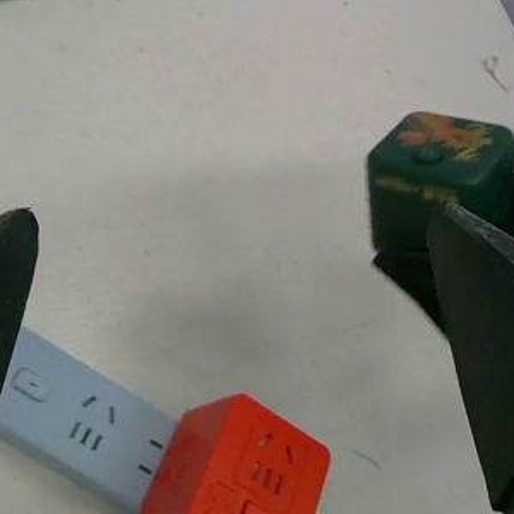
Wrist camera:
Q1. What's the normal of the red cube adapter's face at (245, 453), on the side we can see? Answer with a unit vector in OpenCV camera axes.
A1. x=0.49, y=-0.31, z=-0.81

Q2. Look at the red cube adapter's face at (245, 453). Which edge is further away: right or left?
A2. The right edge.

